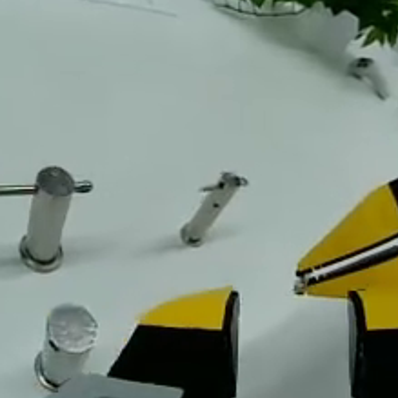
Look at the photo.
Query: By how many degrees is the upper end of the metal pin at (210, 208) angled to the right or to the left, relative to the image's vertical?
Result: To the right by 35°
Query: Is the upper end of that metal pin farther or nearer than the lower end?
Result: Nearer
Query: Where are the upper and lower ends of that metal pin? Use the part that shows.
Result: (235, 172) and (185, 243)
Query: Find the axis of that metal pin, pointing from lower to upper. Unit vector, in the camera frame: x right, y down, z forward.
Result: [0.41, -0.63, -0.66]
